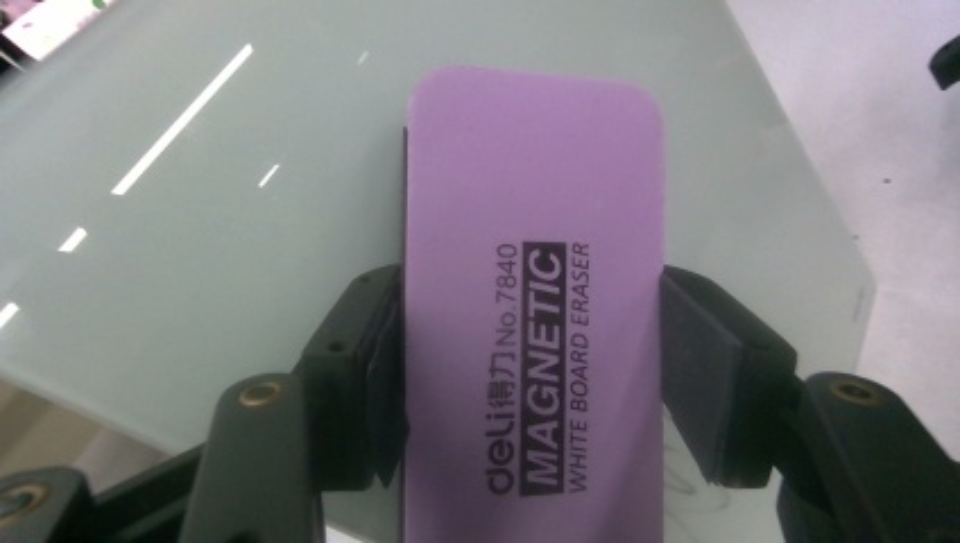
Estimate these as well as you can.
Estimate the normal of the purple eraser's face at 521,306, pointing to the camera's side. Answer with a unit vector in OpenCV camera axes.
(0.15, -0.14, -0.98)
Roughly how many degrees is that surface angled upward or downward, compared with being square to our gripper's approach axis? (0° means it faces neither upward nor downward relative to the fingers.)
up by 25 degrees
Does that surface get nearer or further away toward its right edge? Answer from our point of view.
further away
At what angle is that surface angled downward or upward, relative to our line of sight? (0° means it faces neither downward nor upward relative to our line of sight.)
up by 4 degrees
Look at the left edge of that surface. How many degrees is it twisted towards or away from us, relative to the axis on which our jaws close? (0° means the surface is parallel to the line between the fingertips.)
towards by 8 degrees
